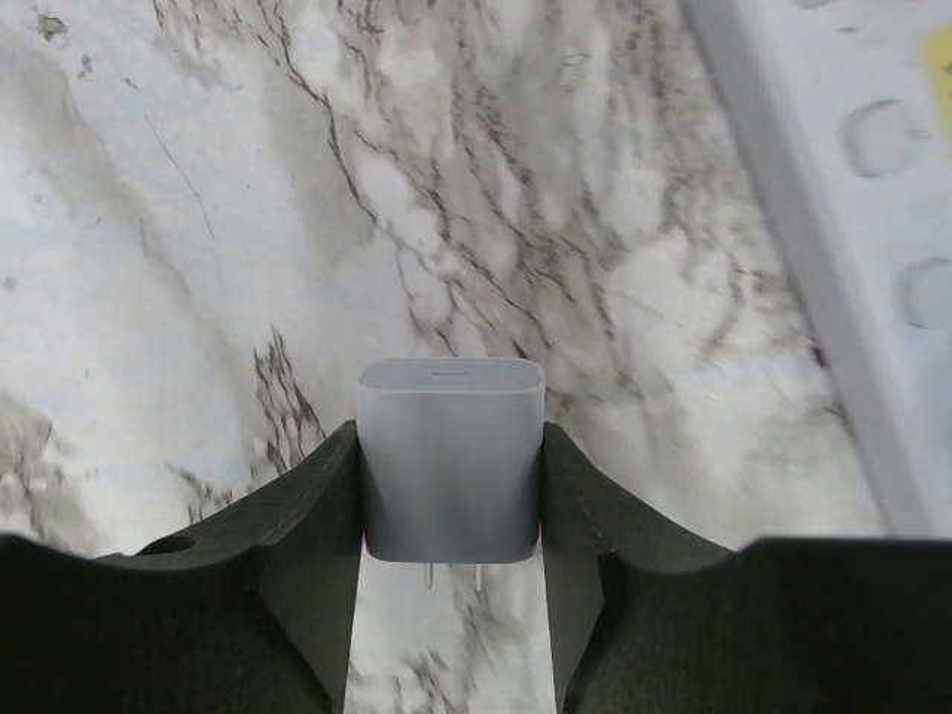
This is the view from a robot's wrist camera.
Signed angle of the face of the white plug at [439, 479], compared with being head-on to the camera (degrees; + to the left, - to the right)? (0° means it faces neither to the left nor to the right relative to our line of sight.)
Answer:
6
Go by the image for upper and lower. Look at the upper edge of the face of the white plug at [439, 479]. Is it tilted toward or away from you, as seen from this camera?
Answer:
toward
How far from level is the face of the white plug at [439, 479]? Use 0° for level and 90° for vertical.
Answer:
4°
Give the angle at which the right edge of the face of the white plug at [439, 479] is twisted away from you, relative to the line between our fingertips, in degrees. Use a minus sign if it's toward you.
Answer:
-1
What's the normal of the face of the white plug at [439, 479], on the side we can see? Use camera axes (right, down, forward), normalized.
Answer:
x=-0.03, y=0.27, z=-0.96
